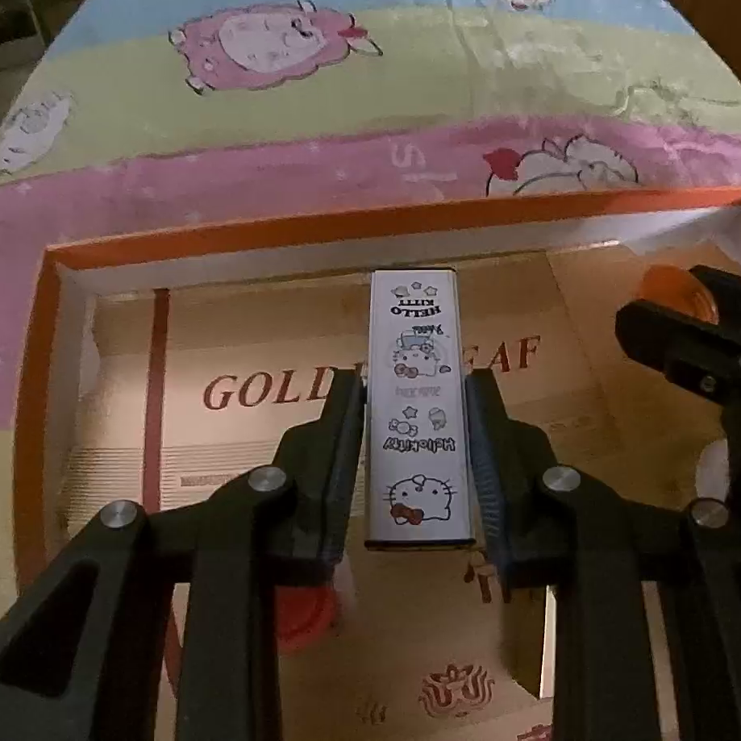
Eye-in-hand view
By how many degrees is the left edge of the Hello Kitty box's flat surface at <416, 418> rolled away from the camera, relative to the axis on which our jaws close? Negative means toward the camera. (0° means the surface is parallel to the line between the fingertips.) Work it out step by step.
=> Normal (right, down, forward): [-0.02, -0.43, -0.90]
Line between the fingertips: [1.00, 0.01, -0.08]
Result: -3
